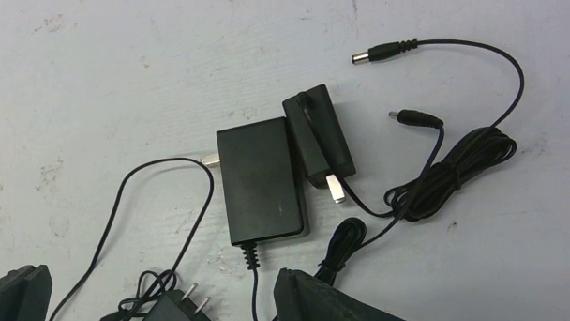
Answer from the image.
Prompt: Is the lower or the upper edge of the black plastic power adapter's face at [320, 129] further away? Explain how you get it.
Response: Normal (right, down, forward): x=-0.14, y=-0.23, z=-0.96
Result: upper

